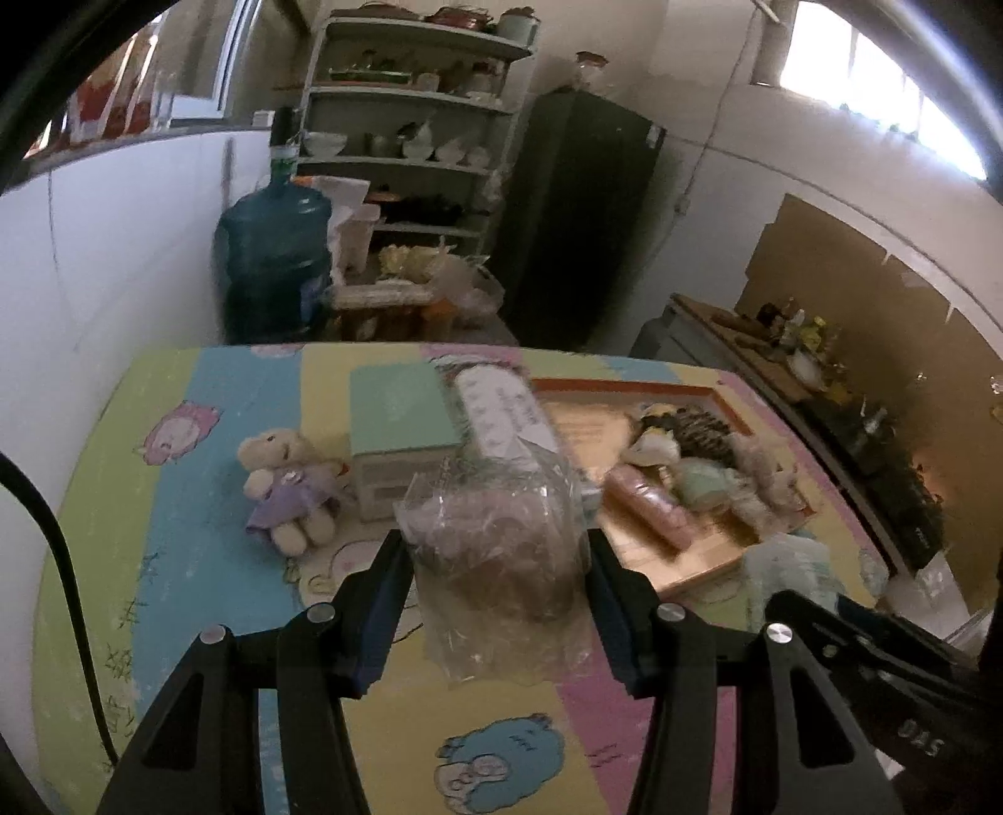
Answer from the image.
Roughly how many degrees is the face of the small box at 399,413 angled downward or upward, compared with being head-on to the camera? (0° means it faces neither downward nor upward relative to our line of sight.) 50° upward.
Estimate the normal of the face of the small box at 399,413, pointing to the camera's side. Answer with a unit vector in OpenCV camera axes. x=0.18, y=-0.77, z=-0.61
